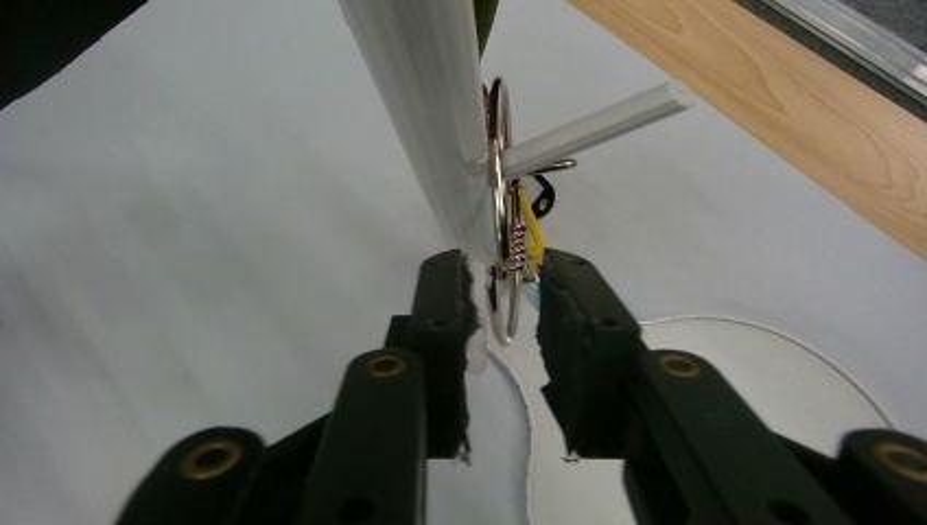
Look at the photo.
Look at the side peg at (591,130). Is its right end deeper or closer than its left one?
closer

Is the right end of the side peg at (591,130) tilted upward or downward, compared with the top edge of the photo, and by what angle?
up by 22 degrees

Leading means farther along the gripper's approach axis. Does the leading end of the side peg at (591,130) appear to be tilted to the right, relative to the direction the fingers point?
no

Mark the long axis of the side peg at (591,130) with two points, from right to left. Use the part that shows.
(692,89) and (502,167)

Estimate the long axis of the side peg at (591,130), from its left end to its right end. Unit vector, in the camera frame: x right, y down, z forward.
(0.76, -0.22, -0.61)

